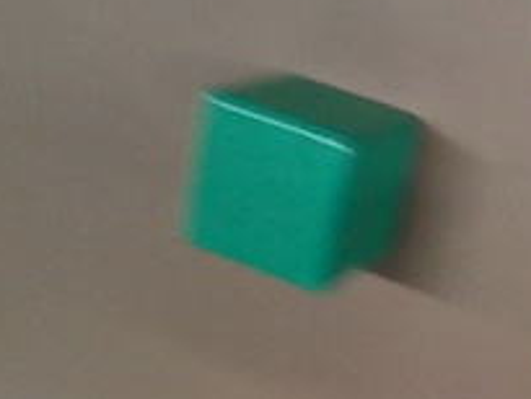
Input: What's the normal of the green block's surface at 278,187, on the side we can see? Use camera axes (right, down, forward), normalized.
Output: x=-0.46, y=0.23, z=-0.85
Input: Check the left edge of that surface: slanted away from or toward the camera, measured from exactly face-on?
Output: away from the camera
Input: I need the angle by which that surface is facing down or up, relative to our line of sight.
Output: down by 14 degrees
